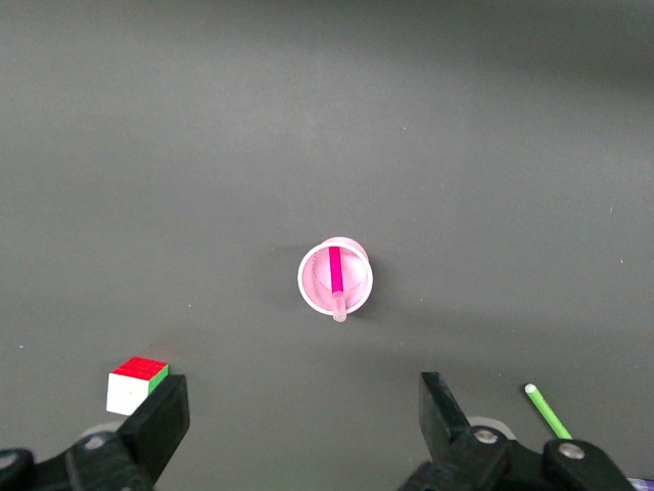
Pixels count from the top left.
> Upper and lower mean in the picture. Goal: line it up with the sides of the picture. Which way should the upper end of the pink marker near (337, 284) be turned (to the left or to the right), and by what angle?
turn it 4° right
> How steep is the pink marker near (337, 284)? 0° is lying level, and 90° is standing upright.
51°
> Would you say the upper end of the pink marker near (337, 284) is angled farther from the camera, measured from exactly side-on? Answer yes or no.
yes
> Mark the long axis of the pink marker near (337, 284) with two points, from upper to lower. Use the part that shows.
(334, 246) and (340, 321)
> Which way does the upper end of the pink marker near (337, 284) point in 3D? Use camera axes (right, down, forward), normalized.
(-0.04, -0.71, 0.71)
